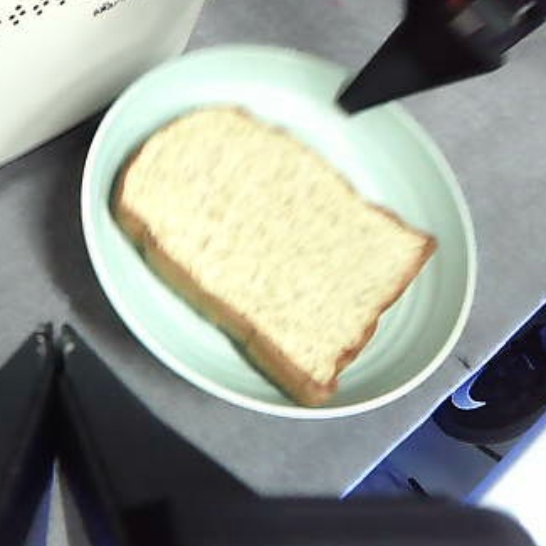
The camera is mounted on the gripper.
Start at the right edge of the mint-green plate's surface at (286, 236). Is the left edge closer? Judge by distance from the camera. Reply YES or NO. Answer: YES
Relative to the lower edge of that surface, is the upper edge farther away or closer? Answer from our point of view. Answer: Farther away.
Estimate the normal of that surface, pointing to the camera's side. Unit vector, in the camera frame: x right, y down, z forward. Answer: [0.30, -0.35, -0.88]
